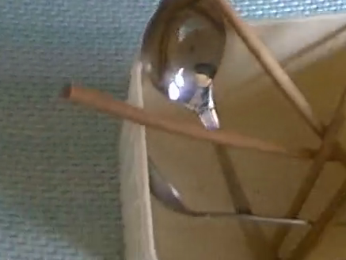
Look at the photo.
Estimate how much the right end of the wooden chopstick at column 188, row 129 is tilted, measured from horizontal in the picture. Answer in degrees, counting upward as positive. -14
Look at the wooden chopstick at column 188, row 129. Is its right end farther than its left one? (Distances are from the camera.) yes
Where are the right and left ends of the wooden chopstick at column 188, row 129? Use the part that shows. column 317, row 154 and column 63, row 89
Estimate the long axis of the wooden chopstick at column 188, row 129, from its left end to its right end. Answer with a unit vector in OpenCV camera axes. x=0.69, y=0.20, z=0.69
